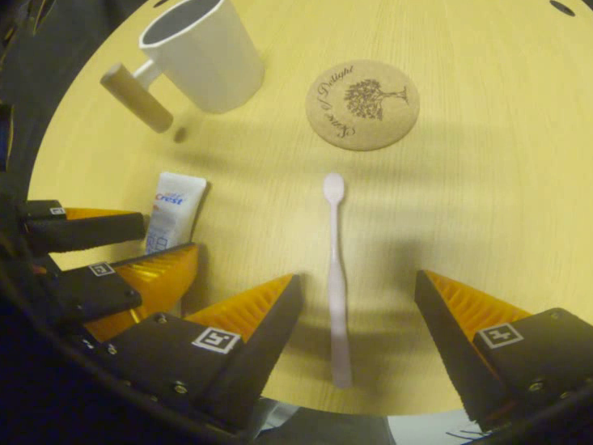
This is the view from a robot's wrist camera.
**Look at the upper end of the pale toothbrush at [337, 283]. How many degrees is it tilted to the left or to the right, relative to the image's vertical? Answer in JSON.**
{"direction": "left", "degrees": 2}

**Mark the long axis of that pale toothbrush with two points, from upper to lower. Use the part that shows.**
[334, 173] and [342, 388]

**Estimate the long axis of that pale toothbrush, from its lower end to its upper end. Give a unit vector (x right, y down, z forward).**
x=0.02, y=-0.99, z=0.16

